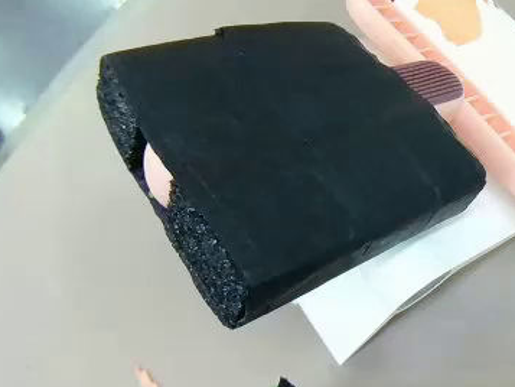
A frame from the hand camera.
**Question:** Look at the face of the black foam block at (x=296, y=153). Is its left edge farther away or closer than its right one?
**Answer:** Closer

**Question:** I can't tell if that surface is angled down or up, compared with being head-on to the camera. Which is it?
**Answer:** Up

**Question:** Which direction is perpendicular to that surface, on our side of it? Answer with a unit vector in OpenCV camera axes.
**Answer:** [0.24, -0.56, -0.79]

